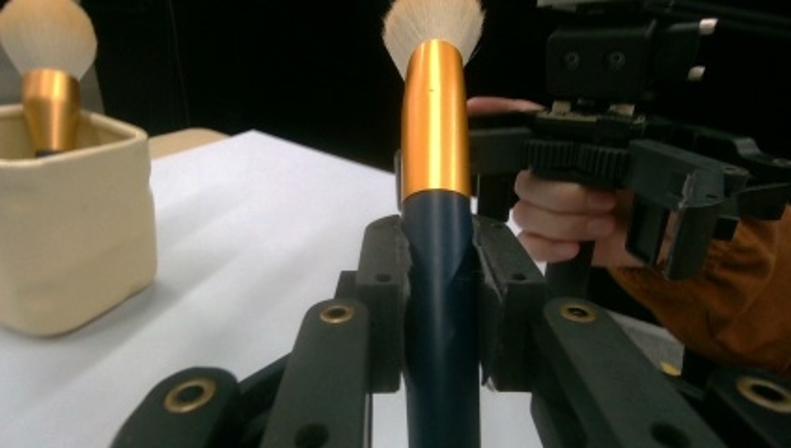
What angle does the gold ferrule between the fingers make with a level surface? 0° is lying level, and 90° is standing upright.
39°.
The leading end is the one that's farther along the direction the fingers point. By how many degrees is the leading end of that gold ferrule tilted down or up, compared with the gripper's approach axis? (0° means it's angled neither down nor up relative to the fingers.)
50° up.
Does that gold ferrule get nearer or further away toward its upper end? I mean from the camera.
Further away.
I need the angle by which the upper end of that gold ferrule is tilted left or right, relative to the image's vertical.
1° left.
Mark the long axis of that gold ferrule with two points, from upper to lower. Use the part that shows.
(434, 40) and (438, 197)
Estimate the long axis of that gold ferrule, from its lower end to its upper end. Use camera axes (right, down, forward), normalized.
(0.02, -0.93, 0.38)
